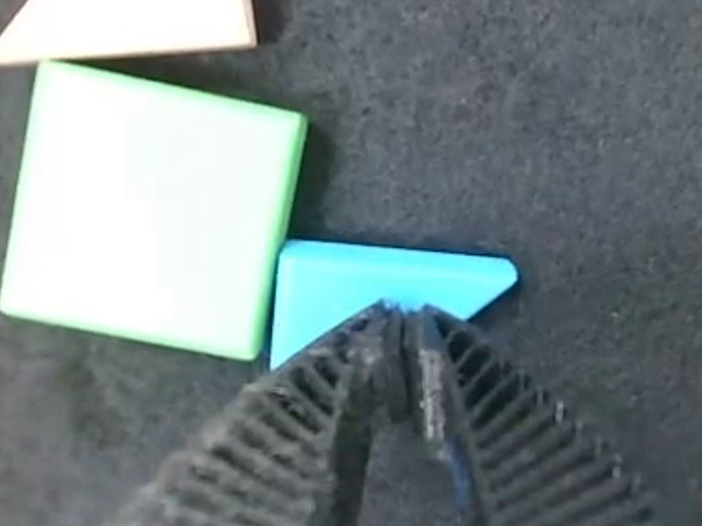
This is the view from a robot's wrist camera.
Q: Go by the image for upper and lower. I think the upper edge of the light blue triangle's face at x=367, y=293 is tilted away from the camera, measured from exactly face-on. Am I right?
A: Nope.
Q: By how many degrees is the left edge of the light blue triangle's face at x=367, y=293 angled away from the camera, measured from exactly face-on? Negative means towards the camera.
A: 1
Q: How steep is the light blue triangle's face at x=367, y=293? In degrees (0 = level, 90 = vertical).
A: 5 degrees.
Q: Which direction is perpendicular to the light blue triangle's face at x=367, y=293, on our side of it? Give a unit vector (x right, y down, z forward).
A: (-0.03, 0.20, -0.98)
